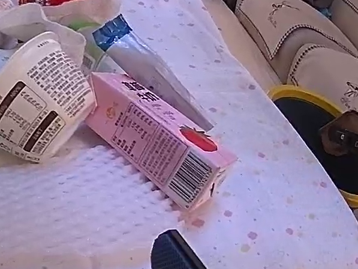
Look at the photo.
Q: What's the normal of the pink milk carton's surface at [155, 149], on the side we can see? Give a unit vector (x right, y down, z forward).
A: x=-0.43, y=0.09, z=-0.90
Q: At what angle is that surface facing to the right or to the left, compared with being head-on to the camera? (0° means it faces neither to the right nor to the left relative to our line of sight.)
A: left by 29 deg
